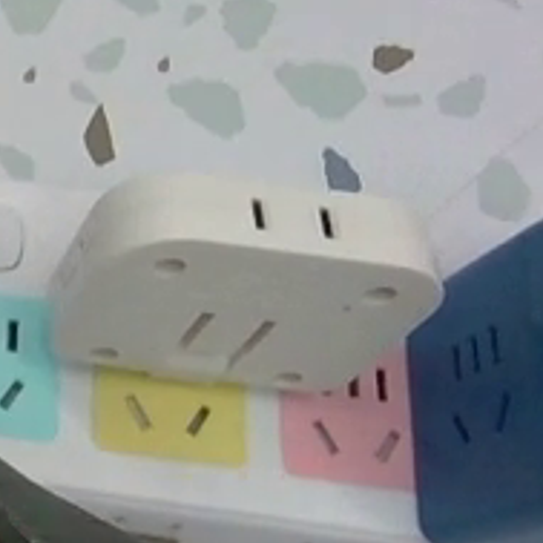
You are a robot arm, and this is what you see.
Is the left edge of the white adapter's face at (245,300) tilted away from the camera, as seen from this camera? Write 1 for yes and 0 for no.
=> 0
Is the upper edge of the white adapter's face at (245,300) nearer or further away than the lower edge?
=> nearer
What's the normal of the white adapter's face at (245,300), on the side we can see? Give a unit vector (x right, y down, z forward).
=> x=0.12, y=0.84, z=-0.53
